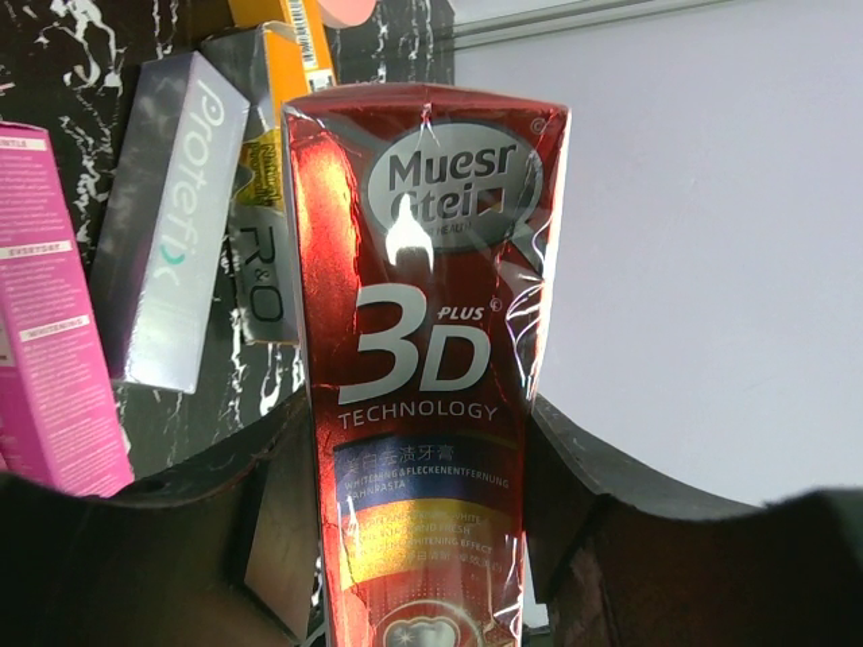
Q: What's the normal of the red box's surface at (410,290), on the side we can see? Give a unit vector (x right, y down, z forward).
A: (0.00, 0.29, -0.96)
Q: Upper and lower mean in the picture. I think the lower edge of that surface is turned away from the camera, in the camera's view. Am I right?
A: Yes
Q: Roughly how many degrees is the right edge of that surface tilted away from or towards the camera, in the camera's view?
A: 2 deg towards the camera
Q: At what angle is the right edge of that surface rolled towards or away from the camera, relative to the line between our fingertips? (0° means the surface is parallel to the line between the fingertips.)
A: 0 deg
